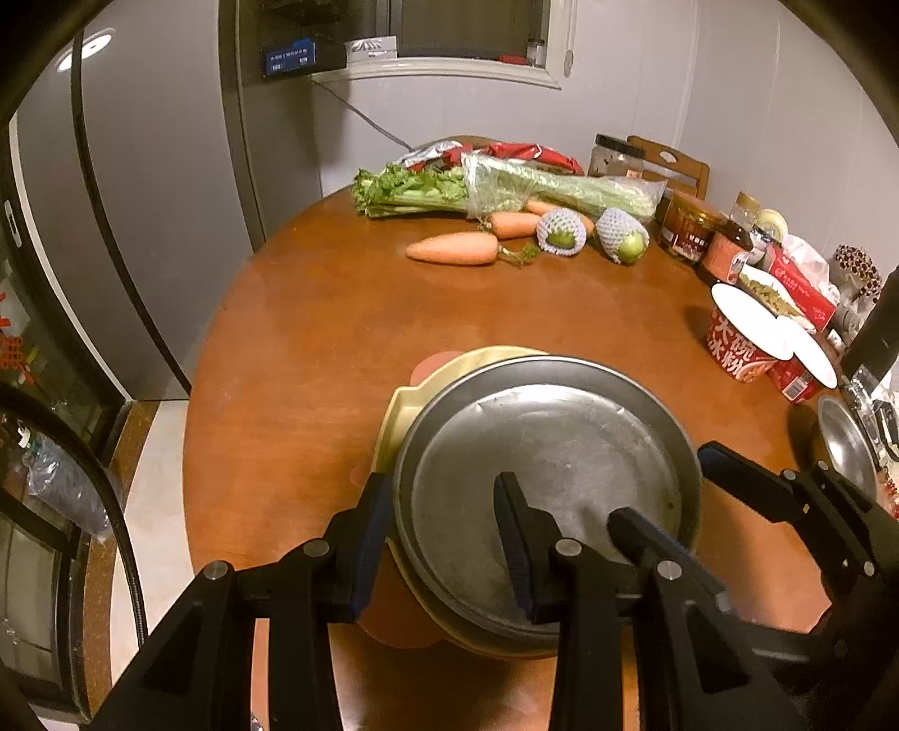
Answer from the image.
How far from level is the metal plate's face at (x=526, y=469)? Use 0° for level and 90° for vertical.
2°.
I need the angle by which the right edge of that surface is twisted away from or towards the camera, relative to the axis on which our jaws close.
Away from the camera by 1°.
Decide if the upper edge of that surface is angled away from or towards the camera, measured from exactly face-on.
Away from the camera.
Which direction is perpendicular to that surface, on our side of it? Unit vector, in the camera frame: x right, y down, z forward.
x=0.03, y=-0.68, z=-0.74
